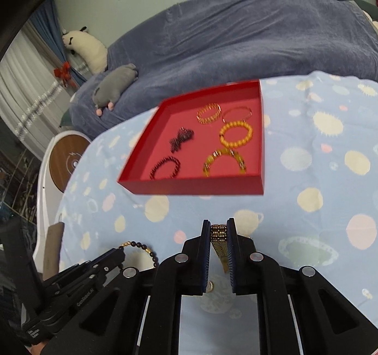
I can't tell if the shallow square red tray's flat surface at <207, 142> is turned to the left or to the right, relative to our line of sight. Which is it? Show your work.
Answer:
Normal (right, down, forward): x=-0.45, y=-0.53, z=-0.72
Result: left
